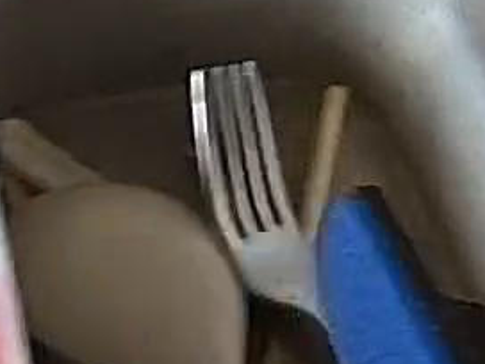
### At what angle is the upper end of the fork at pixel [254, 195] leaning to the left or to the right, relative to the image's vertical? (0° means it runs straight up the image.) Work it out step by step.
Ends: upper [210, 65]; lower [296, 324]
Result: to the left by 18°

